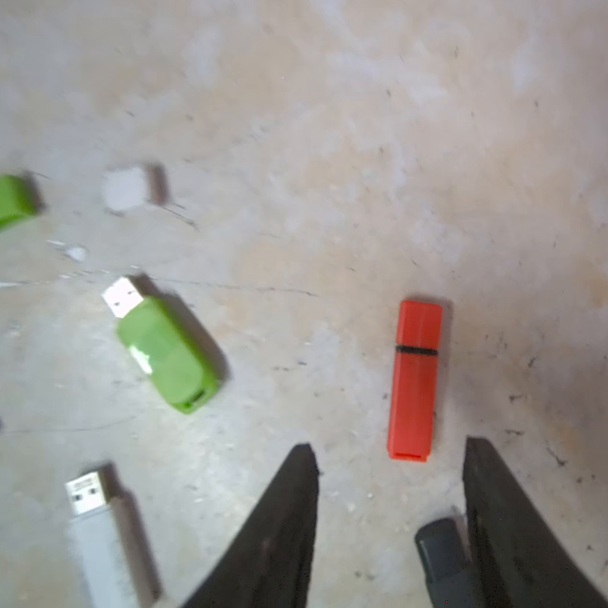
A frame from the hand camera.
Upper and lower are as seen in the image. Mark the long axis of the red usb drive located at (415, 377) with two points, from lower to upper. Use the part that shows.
(409, 461) and (419, 301)
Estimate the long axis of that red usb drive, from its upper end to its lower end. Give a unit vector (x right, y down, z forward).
(-0.08, 1.00, 0.03)
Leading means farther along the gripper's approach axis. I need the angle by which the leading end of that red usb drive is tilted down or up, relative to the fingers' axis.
Up by 57°.
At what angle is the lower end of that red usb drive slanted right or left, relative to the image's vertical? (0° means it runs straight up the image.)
Left by 4°.
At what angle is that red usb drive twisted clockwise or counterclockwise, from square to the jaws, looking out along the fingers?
Clockwise by 5°.
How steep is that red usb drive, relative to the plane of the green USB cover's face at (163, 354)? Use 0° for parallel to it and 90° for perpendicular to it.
1°.
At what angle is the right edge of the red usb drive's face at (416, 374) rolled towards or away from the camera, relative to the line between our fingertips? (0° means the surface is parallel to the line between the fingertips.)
Away by 2°.
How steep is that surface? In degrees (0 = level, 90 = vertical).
2°.
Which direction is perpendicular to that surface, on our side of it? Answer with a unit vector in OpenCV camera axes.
(-0.17, 0.01, -0.99)
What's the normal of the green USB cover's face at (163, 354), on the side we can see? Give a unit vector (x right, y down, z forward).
(-0.21, 0.03, -0.98)
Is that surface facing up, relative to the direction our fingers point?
Yep.
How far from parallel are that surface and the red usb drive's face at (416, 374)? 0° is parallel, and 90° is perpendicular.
3°.
